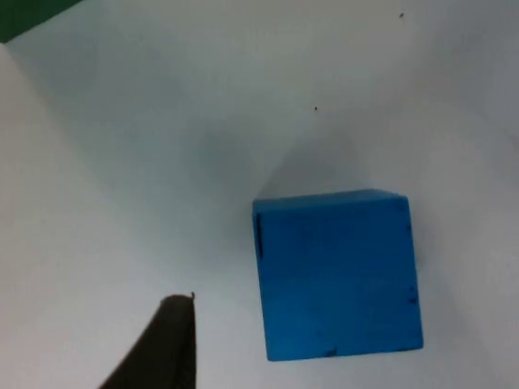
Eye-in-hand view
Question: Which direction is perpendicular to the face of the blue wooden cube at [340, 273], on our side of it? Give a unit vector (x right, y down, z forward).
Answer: [0.03, 0.04, -1.00]

